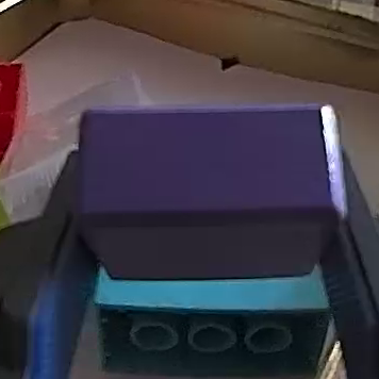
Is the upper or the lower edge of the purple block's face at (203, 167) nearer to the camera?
The lower edge.
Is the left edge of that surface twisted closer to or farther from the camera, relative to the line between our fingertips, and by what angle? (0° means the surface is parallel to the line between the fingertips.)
1 deg closer to the camera.
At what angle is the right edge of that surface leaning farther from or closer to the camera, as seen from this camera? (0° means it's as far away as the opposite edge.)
1 deg farther from the camera.
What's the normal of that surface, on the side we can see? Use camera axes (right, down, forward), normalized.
[0.00, -0.36, -0.93]
